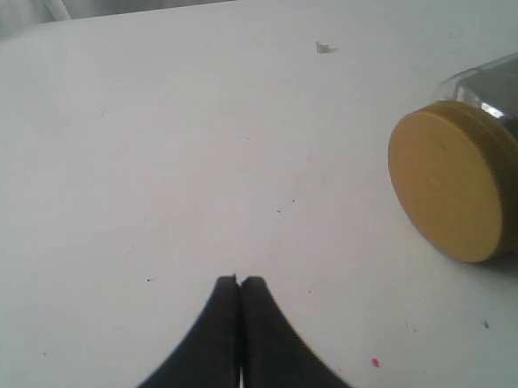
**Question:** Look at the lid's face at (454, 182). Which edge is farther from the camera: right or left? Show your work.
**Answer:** Normal (right, down, forward): [-0.91, 0.30, -0.28]
Result: left

